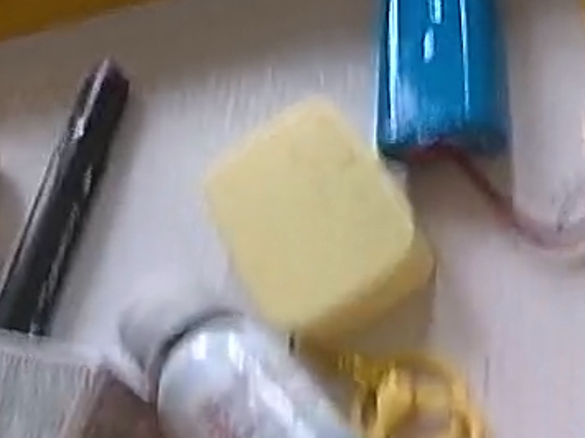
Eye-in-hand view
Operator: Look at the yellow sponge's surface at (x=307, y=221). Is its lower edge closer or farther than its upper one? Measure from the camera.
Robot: closer
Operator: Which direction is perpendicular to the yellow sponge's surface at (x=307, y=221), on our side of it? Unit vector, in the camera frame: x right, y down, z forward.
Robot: x=-0.41, y=-0.46, z=-0.79
